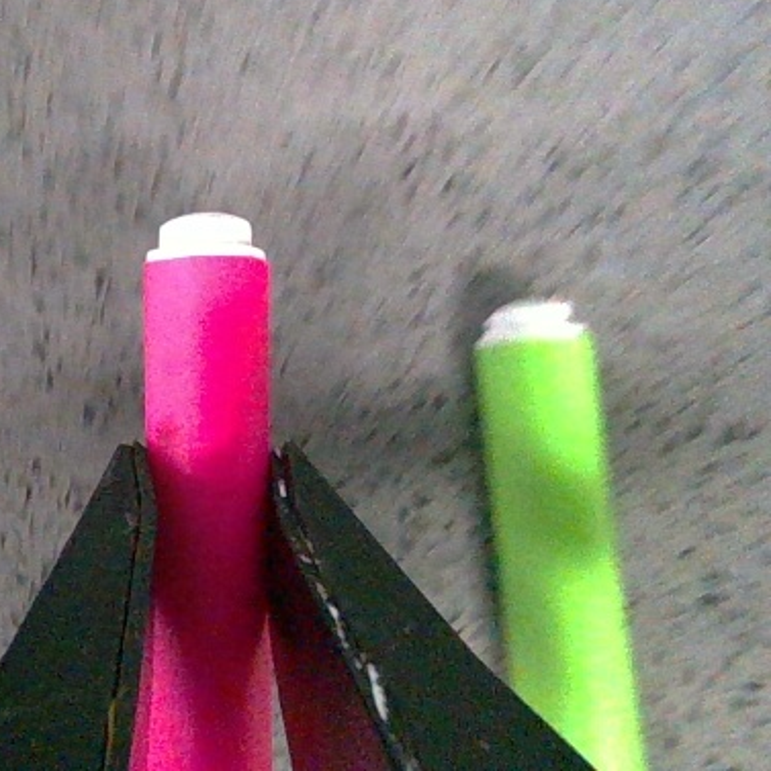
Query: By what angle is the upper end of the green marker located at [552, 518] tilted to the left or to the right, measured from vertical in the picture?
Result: 8° left
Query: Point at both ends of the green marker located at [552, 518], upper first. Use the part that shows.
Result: [523, 303] and [586, 768]
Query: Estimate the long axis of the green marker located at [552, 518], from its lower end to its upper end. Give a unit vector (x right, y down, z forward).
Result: (-0.07, -0.99, 0.11)
